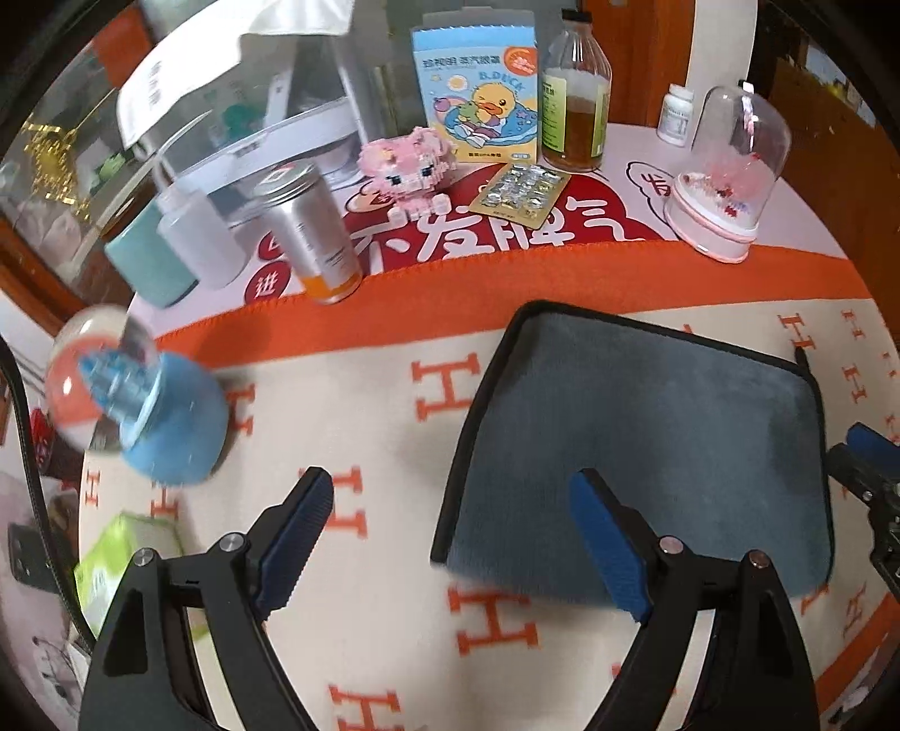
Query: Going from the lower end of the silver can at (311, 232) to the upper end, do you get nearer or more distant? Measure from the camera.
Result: Nearer.
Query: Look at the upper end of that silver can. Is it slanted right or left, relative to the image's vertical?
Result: Left.
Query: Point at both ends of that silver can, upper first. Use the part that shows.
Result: (279, 167) and (344, 298)
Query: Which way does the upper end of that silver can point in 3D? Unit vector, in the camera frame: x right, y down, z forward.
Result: (-0.17, -0.57, -0.80)
